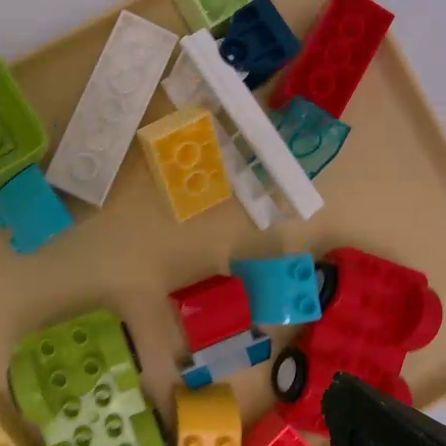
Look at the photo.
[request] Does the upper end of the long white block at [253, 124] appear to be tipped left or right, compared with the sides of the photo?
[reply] Left
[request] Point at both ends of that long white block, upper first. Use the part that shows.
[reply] [188, 33] and [315, 213]
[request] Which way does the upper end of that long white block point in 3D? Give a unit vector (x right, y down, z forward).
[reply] x=-0.57, y=-0.82, z=-0.09
